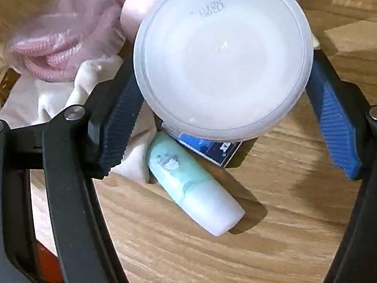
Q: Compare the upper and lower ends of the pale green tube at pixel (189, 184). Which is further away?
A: upper
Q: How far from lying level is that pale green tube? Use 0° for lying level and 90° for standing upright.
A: 2°
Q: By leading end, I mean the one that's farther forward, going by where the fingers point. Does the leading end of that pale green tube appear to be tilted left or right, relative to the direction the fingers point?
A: left
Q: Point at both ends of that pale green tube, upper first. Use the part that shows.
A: (148, 138) and (232, 227)
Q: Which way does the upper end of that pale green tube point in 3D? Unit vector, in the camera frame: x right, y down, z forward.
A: (-0.61, -0.68, 0.42)
